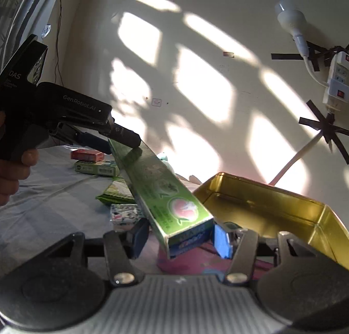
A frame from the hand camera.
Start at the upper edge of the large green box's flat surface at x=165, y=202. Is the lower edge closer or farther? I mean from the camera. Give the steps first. Normal (right, down, forward): [-0.04, -0.83, -0.56]
Result: Closer.
